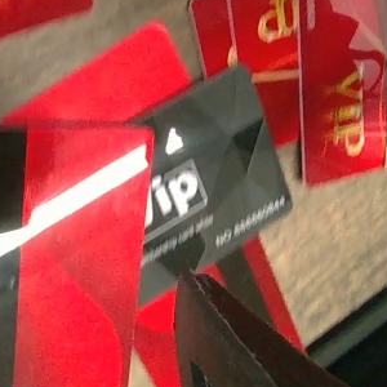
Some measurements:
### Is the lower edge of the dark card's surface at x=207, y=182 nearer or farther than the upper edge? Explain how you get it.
Normal (right, down, forward): x=0.51, y=0.29, z=-0.81
Result: farther

